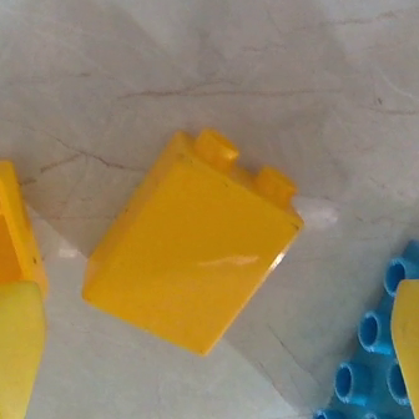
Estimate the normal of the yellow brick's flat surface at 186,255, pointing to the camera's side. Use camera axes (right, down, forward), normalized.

x=0.09, y=0.44, z=-0.89

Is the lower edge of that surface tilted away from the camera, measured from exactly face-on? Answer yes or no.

Yes

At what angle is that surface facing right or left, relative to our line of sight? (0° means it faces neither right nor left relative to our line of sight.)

Right by 3 degrees

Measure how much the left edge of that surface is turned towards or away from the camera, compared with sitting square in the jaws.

Towards by 6 degrees

